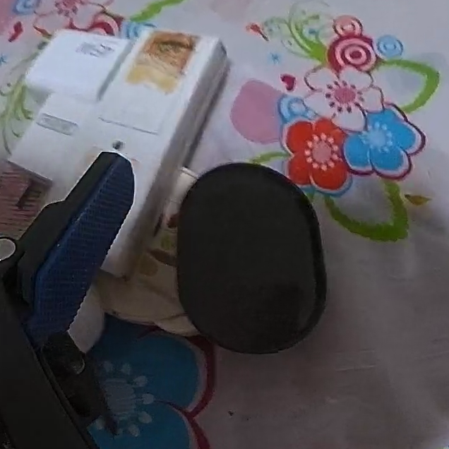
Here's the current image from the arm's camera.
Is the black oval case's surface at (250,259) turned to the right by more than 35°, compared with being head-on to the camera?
nope
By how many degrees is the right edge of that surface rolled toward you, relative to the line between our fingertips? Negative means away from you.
-18
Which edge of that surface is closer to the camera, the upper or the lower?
lower
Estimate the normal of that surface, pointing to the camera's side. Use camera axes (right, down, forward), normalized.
[0.19, -0.35, -0.92]
